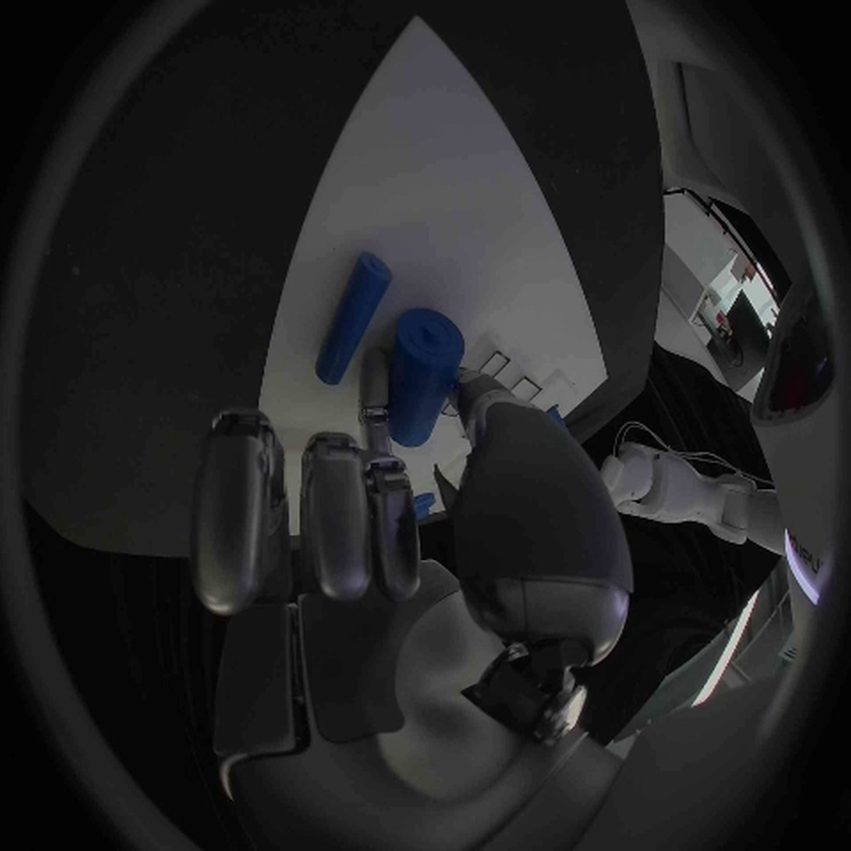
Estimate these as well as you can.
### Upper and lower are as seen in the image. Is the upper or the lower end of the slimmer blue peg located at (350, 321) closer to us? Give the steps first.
Ends: upper (377, 259); lower (326, 384)
Axis, lower to upper (right, down, forward): [0.56, -0.60, -0.56]
Result: the upper end

